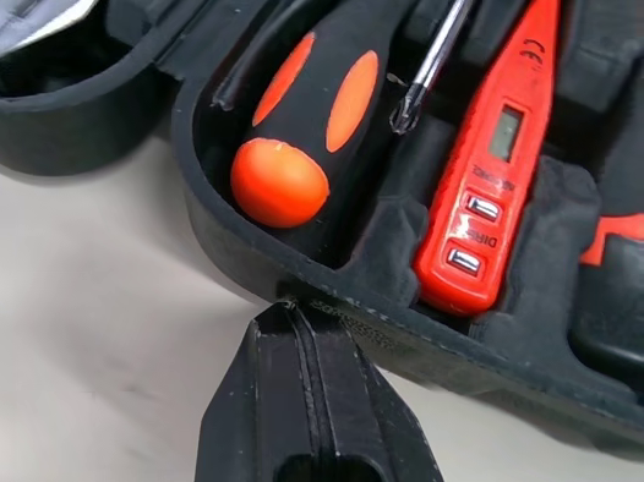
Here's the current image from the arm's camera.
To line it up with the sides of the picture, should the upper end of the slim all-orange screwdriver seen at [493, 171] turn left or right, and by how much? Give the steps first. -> Ends: upper [545, 0]; lower [449, 312]
Result: turn it left by 17 degrees
